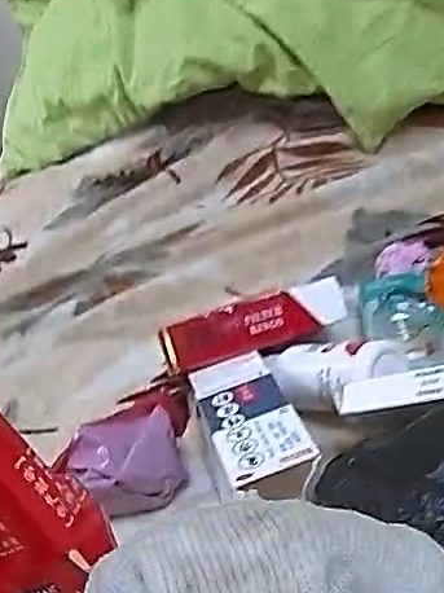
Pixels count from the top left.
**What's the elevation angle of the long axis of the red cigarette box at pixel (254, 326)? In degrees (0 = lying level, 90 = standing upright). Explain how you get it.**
Ends: right (346, 301); left (163, 352)
Axis, left to right (right, down, forward): [0.96, -0.28, -0.08]
Up: [-0.34, -0.83, -0.45]
Result: 3 deg

